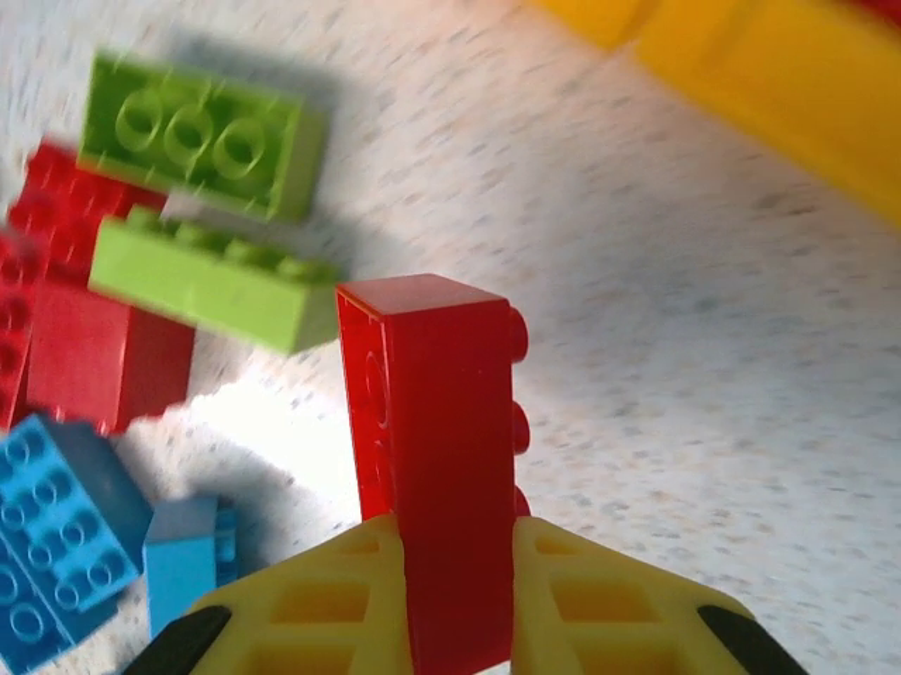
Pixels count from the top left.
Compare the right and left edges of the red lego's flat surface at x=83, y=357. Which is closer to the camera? Right.
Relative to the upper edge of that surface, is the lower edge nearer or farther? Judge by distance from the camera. Farther.
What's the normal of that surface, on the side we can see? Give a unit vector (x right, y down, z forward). (-0.17, 0.11, -0.98)
